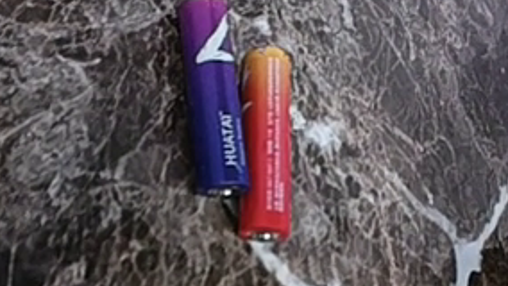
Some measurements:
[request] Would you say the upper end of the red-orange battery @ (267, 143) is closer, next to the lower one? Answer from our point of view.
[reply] no
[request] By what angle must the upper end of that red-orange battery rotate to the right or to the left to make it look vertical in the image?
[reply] turn it 2° right
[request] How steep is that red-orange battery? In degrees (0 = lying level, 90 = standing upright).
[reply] 1°
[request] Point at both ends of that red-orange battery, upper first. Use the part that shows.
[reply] (264, 47) and (270, 240)
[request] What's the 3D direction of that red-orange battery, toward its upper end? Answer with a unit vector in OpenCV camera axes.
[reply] [-0.02, -0.90, 0.43]
